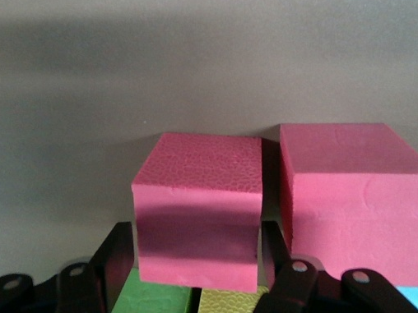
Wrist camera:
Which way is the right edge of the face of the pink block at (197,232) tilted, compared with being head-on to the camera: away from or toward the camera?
toward
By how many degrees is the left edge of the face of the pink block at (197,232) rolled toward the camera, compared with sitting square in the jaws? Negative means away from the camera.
-7
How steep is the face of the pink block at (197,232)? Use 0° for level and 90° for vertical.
1°
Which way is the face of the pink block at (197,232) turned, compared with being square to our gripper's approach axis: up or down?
down
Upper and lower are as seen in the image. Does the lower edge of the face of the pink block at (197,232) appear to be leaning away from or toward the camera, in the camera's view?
away
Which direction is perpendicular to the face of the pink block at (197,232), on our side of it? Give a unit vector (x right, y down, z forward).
x=-0.13, y=0.42, z=-0.90
